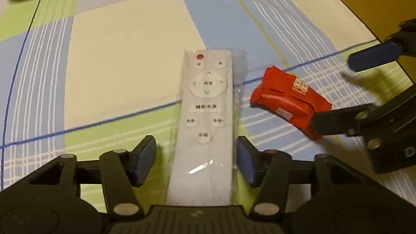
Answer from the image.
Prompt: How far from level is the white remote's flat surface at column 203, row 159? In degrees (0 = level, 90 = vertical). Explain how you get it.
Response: Normal (right, down, forward): (-0.04, -0.50, -0.86)
Up: (0.04, -0.49, -0.87)
Result: 5°.

